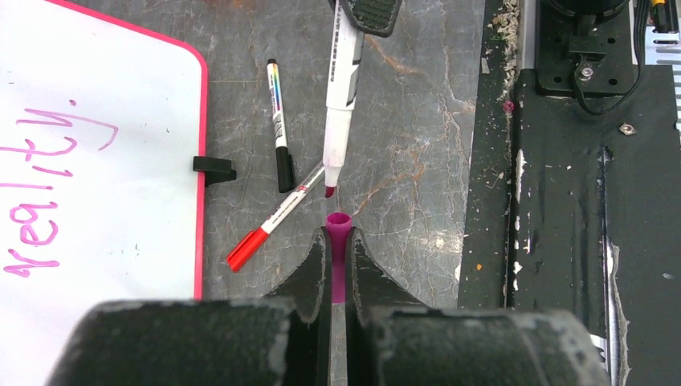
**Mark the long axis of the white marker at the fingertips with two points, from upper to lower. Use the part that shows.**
(351, 2) and (329, 197)

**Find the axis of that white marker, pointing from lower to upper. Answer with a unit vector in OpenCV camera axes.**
x=0.11, y=-0.89, z=-0.44

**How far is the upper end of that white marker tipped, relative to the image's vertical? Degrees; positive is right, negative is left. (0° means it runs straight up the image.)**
6

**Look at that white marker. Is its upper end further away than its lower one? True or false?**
false

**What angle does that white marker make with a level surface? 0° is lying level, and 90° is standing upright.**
42°

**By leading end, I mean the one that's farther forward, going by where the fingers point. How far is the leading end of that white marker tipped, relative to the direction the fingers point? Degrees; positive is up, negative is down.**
66

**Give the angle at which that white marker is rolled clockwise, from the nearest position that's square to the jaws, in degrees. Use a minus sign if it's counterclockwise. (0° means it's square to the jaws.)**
7

